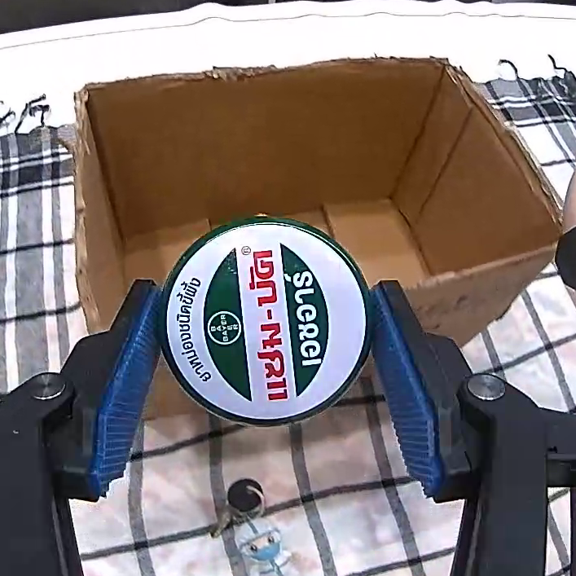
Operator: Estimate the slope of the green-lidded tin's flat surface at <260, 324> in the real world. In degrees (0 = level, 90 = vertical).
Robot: 28°.
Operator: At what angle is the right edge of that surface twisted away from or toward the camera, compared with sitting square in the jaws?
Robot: Toward the camera by 1°.
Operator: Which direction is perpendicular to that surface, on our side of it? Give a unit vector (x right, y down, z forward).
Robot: [0.04, 0.00, -1.00]
